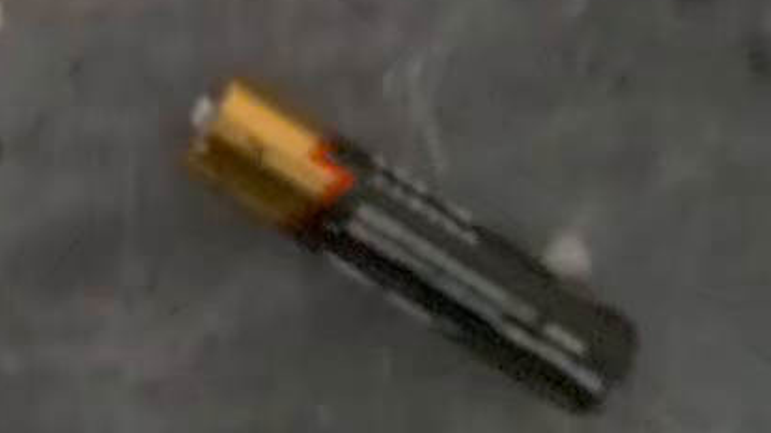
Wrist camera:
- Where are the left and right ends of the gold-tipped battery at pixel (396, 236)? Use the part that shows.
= (194, 110) and (625, 380)
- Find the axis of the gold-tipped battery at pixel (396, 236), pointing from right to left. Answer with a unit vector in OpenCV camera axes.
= x=-0.82, y=-0.50, z=-0.29
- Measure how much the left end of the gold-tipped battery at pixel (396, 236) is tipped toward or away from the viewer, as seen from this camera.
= 18 degrees toward
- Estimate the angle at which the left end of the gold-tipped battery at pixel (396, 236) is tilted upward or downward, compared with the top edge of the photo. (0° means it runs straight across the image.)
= 32 degrees up
